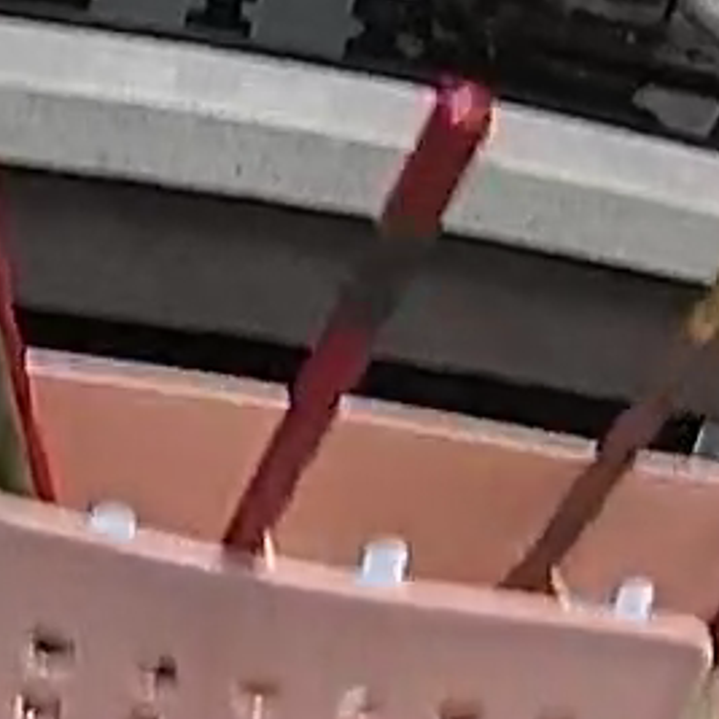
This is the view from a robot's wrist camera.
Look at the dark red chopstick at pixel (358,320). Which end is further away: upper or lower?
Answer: Lower
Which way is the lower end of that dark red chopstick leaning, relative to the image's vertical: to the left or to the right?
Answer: Left
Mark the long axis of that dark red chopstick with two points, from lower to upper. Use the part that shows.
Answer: (234,554) and (480,85)
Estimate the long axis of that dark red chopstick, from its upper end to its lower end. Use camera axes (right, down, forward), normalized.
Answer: [-0.36, 0.66, 0.65]
